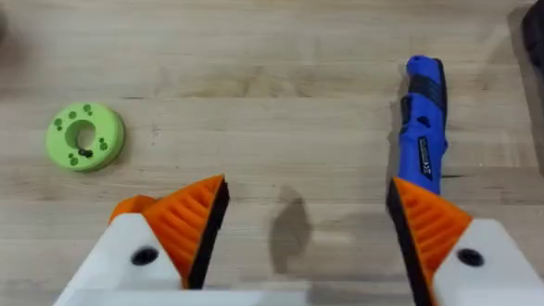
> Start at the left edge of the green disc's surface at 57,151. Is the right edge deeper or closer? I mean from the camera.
Closer
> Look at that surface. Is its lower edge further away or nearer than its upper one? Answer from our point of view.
Nearer
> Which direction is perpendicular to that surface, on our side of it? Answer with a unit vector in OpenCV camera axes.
(-0.09, -0.23, -0.97)
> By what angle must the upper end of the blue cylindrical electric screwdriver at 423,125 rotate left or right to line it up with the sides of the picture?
Turn it 6 degrees left
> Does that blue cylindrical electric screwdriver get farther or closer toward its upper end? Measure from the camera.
Farther
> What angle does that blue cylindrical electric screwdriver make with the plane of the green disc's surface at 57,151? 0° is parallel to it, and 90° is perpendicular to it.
3 degrees
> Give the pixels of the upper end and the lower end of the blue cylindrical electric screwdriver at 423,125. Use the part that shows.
430,55 and 416,192
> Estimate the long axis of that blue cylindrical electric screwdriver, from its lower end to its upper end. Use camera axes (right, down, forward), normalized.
(0.22, -0.94, 0.26)
